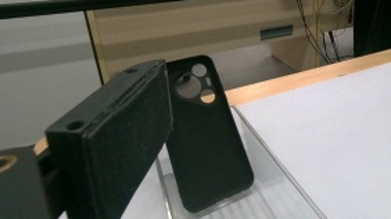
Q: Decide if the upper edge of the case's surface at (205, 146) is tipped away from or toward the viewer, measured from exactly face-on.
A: away
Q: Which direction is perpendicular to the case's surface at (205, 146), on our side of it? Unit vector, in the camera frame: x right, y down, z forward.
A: (0.09, -0.31, -0.95)
